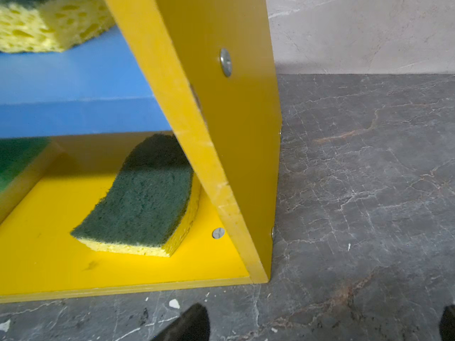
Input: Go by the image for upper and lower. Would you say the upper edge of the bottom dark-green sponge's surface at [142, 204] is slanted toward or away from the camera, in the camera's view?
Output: Away
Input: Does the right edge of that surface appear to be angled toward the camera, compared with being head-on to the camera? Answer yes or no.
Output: Yes
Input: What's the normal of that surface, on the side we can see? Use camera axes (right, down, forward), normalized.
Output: (-0.27, -0.67, -0.69)
